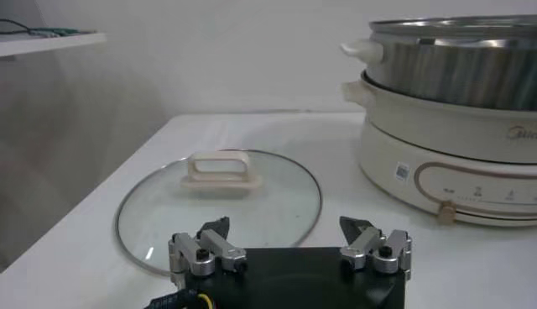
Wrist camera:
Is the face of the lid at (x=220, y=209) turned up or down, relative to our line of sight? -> up
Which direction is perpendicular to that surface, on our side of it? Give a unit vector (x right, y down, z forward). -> x=-0.03, y=-0.89, z=-0.46
